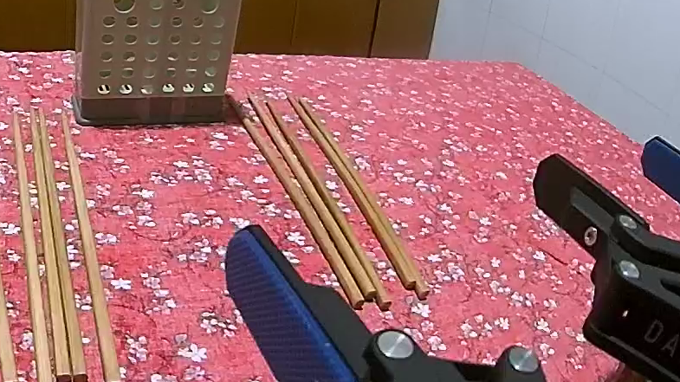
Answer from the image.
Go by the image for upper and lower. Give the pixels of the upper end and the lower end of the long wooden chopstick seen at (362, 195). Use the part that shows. (293, 95) and (422, 298)
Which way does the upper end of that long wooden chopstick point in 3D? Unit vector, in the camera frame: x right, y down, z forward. (-0.37, -0.56, 0.74)
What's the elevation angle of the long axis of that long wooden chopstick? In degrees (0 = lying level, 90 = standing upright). 1 deg
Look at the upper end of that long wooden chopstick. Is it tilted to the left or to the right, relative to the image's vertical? To the left
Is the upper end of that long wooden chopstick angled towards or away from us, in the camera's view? Away from us
